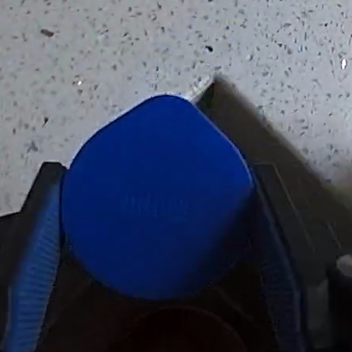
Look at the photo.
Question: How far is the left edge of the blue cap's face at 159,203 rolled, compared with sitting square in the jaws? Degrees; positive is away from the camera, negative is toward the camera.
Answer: 5

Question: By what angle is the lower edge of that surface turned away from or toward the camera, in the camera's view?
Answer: toward by 3°

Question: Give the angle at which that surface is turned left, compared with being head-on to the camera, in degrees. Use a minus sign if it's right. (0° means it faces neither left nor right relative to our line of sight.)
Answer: 3

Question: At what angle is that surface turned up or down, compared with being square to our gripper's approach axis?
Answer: up by 37°

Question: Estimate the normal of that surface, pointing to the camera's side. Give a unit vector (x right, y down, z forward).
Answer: x=-0.03, y=-0.11, z=-0.99

